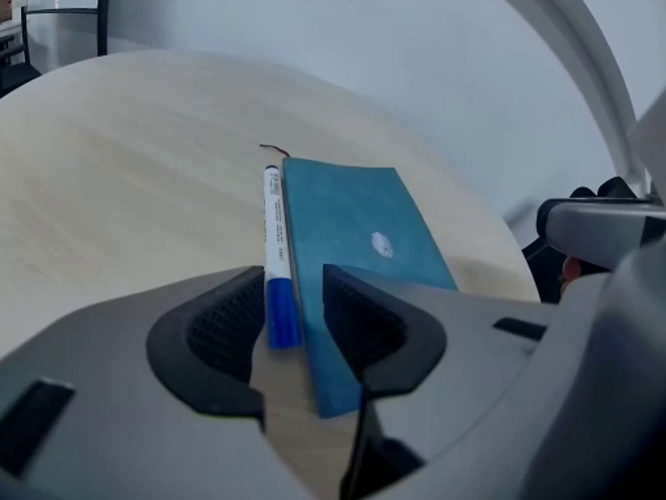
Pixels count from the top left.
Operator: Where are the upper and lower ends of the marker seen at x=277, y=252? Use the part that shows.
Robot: x=271, y=165 and x=286, y=348
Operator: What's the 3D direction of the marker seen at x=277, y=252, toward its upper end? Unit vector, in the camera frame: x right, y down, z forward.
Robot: x=-0.23, y=-0.90, z=0.37
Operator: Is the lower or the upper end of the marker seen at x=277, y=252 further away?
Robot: Upper.
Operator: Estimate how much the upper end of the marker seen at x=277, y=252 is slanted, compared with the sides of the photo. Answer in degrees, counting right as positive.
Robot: -4
